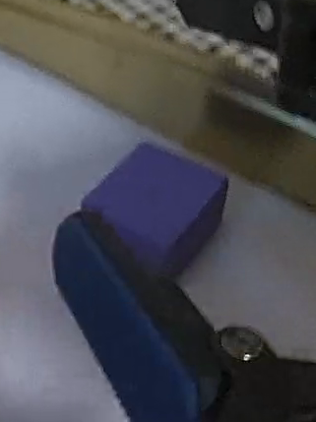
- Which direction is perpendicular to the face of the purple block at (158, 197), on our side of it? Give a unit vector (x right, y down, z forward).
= x=0.10, y=-0.68, z=-0.73
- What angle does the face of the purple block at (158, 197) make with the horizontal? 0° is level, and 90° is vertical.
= 3 degrees
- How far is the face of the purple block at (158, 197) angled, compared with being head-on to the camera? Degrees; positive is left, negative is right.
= -8
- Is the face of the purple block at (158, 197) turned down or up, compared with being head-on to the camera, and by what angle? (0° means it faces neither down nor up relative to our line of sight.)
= up by 44 degrees
